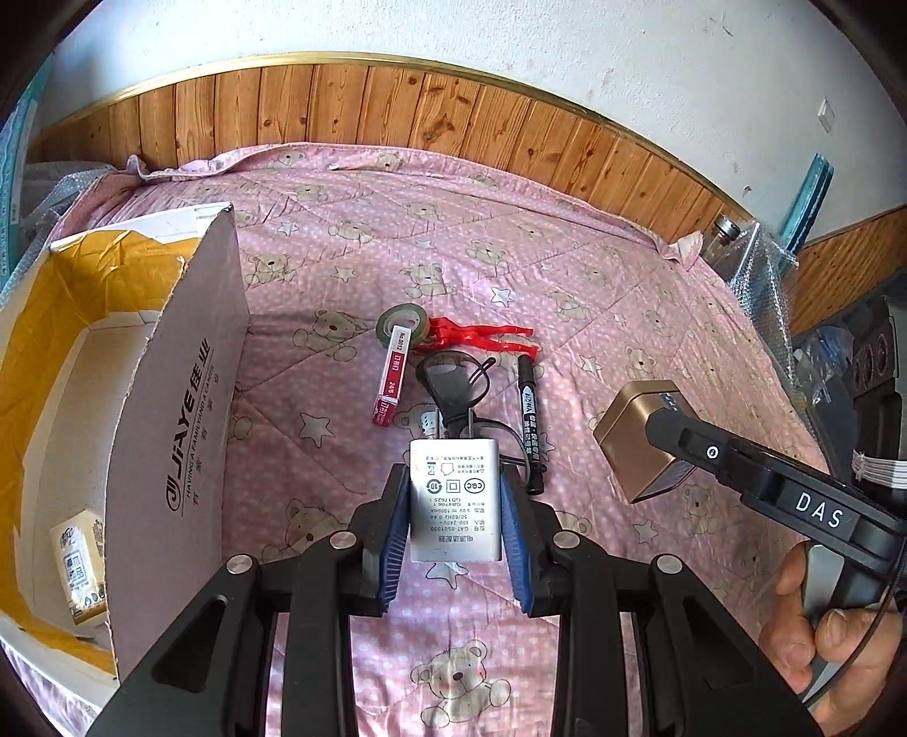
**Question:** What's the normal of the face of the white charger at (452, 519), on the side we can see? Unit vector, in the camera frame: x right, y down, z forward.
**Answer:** x=-0.03, y=-0.26, z=-0.97

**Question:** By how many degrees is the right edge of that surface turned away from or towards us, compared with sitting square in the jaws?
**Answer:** 3 deg towards us

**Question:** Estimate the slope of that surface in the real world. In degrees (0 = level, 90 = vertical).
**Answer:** 29 deg

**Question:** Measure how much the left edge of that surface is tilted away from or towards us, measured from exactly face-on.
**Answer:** 2 deg away from us

